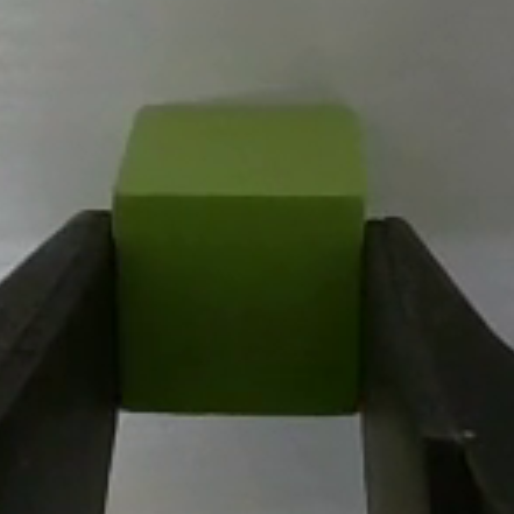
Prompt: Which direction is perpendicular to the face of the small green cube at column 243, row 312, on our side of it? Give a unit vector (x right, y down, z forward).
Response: x=-0.05, y=0.37, z=-0.93

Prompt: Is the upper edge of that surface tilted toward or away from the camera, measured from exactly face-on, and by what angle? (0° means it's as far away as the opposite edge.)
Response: 24 degrees toward the camera

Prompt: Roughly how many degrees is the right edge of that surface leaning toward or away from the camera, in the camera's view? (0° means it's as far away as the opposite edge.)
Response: 3 degrees toward the camera

